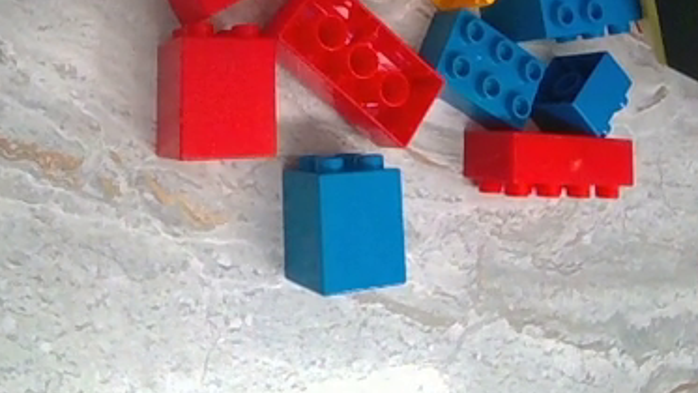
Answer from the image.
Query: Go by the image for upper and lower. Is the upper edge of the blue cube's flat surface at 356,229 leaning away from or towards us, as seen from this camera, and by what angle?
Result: 7 deg towards us
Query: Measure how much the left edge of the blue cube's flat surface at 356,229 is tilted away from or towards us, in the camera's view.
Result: 27 deg towards us
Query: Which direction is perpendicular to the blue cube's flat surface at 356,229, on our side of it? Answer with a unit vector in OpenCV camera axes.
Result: [0.44, 0.08, -0.90]
